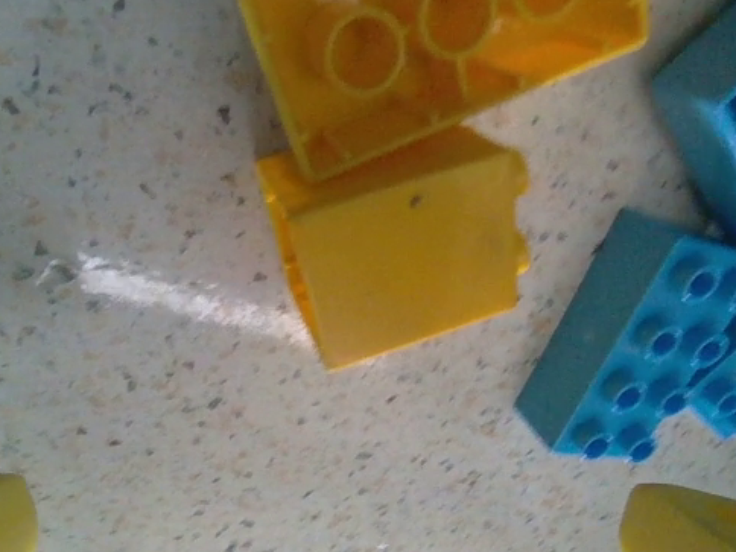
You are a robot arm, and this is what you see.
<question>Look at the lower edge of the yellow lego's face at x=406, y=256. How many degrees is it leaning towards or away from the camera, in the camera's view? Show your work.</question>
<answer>Normal (right, down, forward): (0.31, 0.45, -0.84)
Result: Away by 27 degrees.</answer>
